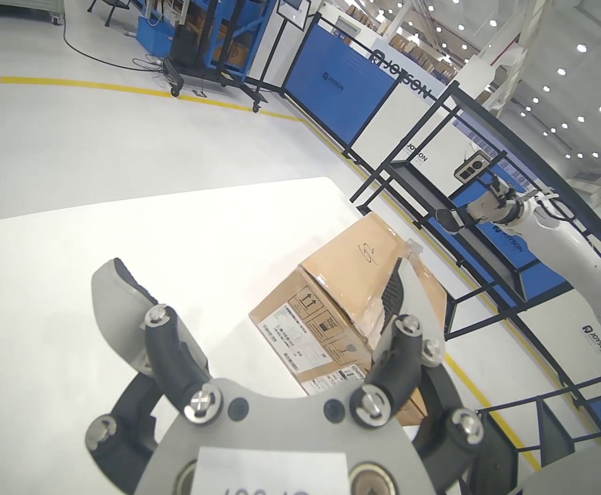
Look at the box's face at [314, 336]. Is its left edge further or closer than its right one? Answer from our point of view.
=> further
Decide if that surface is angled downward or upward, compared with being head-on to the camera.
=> downward
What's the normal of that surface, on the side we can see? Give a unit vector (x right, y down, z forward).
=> x=-0.56, y=0.30, z=-0.77
